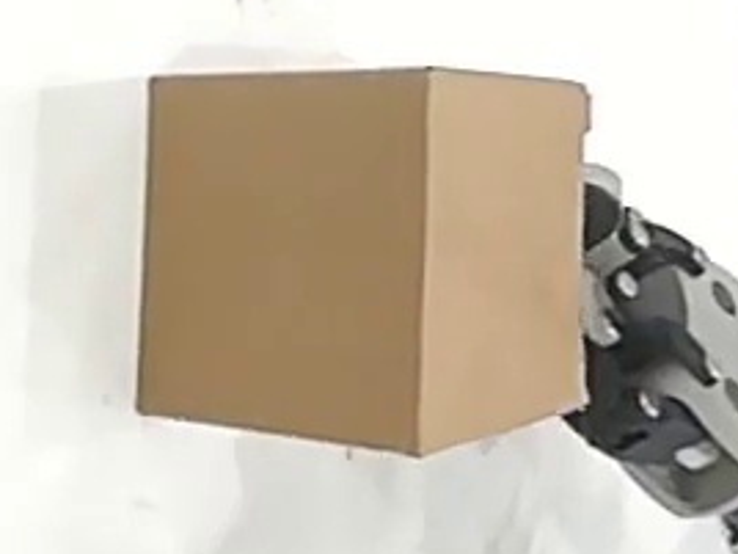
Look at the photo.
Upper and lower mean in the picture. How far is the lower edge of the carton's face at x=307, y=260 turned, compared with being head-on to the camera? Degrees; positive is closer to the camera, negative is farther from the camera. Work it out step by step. Normal (right, down, forward): [-0.54, 0.07, -0.84]
Result: -4
